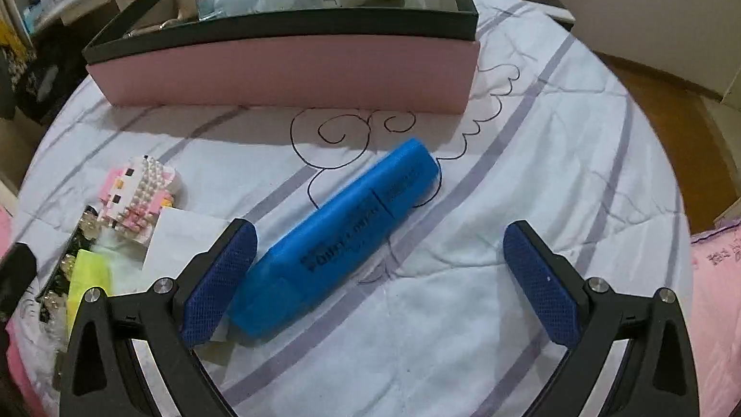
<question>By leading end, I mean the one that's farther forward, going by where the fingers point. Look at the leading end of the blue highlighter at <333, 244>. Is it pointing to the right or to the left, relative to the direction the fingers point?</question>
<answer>right</answer>
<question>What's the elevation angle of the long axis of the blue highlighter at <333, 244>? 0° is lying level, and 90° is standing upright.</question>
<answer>1°</answer>
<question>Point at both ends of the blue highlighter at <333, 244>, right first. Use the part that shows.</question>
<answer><431, 153> and <233, 327></answer>
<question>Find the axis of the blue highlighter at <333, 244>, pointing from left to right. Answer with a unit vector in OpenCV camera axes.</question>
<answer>x=0.71, y=-0.66, z=0.24</answer>
